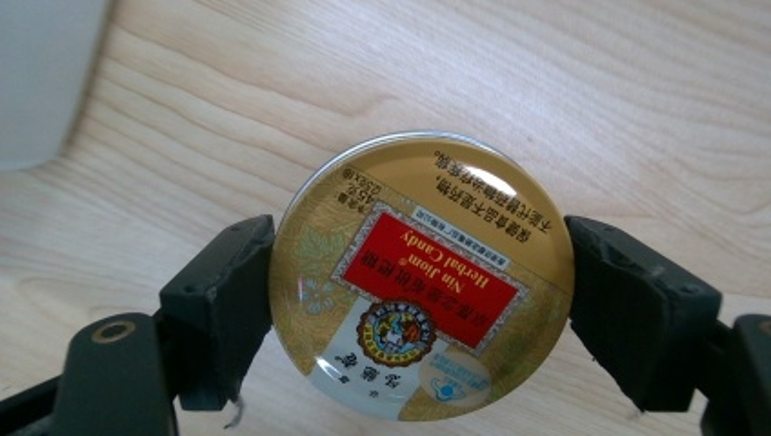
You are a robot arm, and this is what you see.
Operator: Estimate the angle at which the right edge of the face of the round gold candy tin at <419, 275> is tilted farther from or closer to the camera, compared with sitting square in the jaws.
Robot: 1° farther from the camera
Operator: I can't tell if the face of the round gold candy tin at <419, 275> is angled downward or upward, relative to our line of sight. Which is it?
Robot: downward
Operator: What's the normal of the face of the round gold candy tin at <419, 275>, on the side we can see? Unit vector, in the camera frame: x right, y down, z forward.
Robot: (0.03, 0.26, -0.97)
